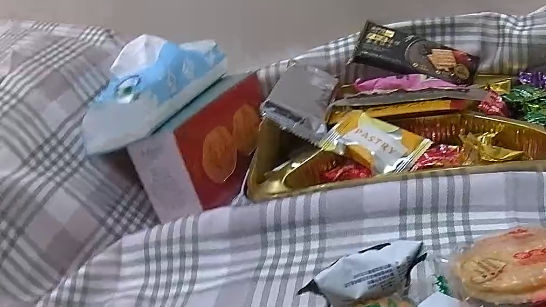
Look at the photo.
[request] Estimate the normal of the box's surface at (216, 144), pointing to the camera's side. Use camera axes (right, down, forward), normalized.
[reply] x=0.83, y=-0.09, z=-0.55
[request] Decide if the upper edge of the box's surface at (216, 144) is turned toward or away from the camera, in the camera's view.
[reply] Away.
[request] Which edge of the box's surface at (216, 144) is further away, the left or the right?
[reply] Right.
